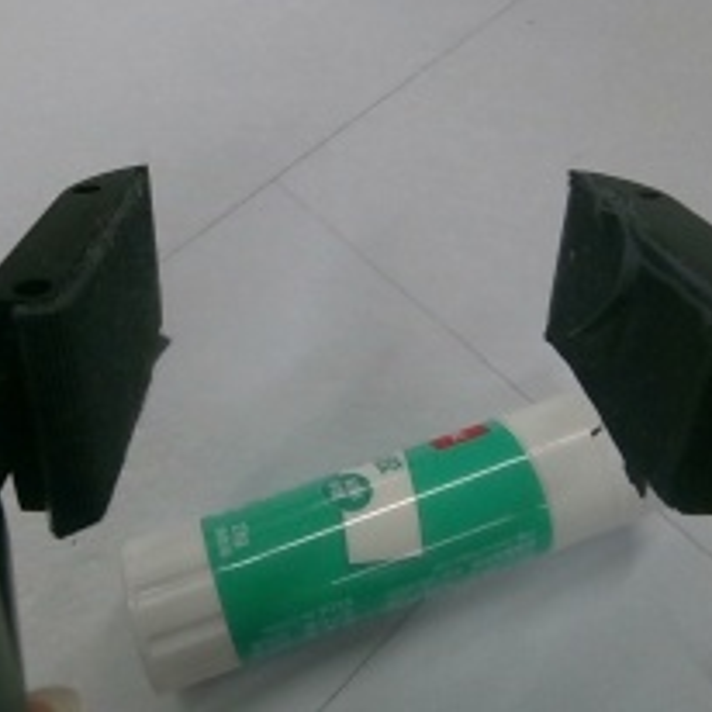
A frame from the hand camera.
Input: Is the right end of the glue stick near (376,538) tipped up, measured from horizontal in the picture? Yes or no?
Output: Yes
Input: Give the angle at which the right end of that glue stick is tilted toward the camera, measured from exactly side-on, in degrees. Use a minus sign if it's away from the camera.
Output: -9
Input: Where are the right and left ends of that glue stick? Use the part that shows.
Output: (616,445) and (133,631)
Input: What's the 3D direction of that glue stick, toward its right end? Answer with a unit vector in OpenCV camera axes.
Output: x=0.93, y=-0.32, z=0.20
